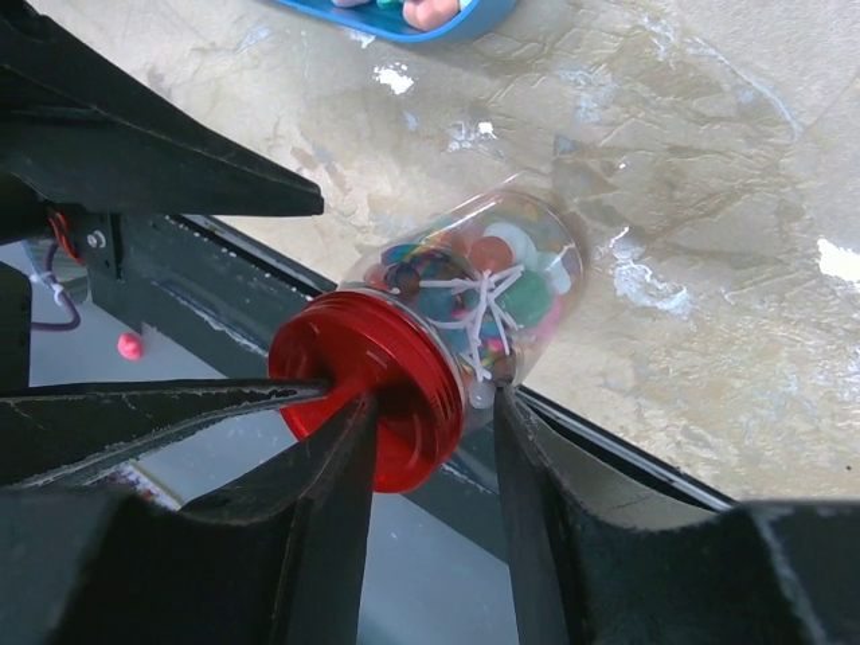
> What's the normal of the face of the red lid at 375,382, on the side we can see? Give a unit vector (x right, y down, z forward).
[-0.45, 0.34, -0.82]
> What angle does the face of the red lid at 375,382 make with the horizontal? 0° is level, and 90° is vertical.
4 deg
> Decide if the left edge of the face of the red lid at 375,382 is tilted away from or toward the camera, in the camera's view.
Away from the camera
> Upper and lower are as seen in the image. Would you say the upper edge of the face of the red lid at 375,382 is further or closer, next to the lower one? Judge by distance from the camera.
Closer
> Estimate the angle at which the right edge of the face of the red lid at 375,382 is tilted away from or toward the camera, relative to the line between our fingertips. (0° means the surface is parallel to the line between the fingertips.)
26 deg toward the camera
